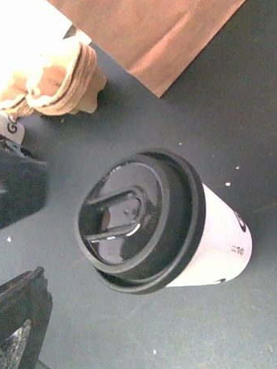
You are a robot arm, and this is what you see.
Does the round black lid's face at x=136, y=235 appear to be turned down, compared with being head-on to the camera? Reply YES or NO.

NO

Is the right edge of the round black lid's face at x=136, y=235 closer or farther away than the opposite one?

closer

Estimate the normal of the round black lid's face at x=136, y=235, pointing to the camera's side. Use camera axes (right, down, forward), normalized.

(-0.67, -0.33, -0.67)

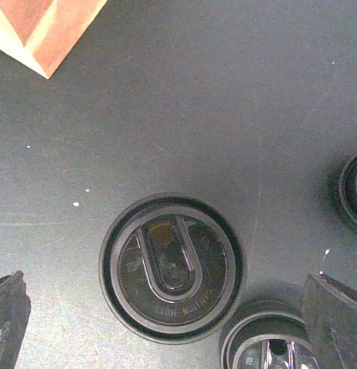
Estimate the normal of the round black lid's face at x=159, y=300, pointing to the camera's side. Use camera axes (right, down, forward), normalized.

(0.05, -0.18, -0.98)

